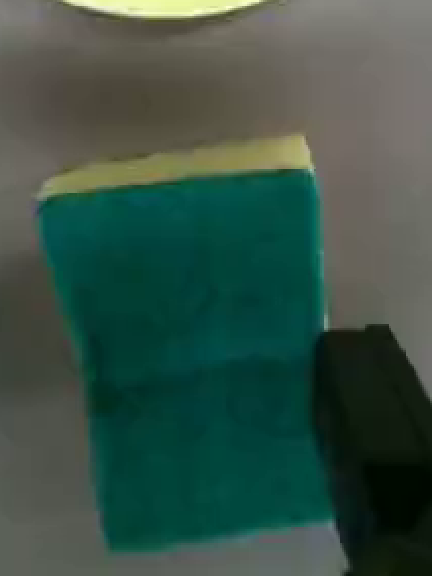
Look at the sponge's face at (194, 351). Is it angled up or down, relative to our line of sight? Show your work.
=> Normal (right, down, forward): x=0.02, y=0.45, z=-0.90
Result: Down
